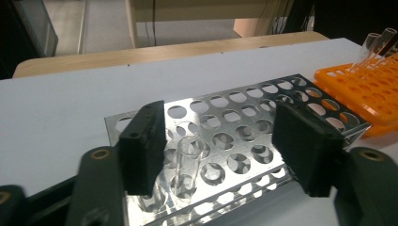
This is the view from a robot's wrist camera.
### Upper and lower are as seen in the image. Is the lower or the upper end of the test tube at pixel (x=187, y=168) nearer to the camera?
Lower.

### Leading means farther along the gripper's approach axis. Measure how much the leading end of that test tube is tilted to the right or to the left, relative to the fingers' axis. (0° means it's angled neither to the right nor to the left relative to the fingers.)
11 deg right.

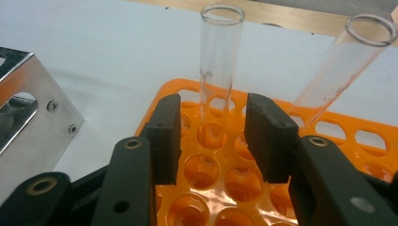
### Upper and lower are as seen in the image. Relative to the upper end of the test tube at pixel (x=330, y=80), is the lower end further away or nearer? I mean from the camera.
Further away.

